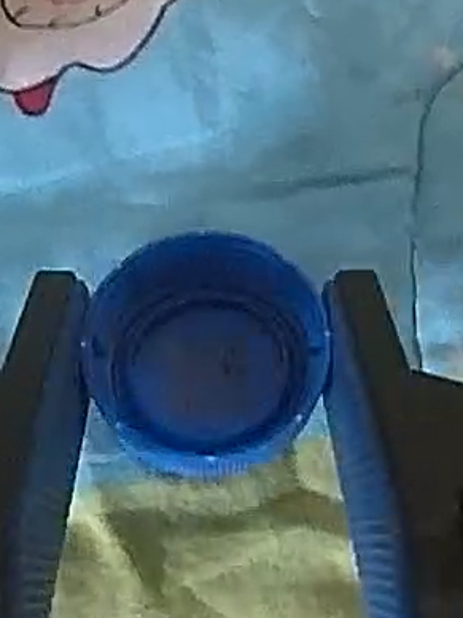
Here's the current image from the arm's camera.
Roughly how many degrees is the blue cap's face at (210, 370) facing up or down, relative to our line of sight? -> 5° down
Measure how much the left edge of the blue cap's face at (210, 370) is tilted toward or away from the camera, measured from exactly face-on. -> 3° toward
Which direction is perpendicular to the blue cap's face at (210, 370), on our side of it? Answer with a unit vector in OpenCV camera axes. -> (0.07, 0.02, -1.00)
